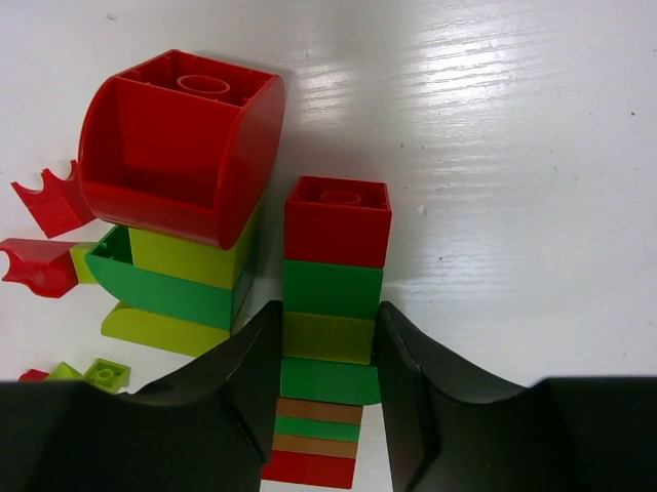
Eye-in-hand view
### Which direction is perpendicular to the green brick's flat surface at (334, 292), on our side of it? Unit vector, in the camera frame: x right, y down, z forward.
(-0.05, 0.39, -0.92)

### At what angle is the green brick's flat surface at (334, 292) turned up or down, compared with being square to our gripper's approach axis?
up by 25 deg

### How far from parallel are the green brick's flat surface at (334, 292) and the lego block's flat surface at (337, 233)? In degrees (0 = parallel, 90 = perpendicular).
2 deg

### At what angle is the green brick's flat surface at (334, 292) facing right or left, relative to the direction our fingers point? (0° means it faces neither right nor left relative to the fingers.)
left by 2 deg

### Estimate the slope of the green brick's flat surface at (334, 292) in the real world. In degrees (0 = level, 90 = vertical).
3 deg

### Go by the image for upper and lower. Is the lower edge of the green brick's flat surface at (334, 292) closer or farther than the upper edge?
farther

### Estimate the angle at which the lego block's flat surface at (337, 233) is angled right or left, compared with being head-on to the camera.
left by 2 deg

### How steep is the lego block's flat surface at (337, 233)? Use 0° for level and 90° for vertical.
2 deg

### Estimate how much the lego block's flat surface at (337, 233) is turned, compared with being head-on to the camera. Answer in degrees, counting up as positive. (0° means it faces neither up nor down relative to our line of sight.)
-23

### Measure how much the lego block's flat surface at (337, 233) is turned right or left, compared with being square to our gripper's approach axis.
left by 3 deg

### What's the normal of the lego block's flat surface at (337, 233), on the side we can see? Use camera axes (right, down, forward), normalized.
(-0.05, 0.42, -0.90)

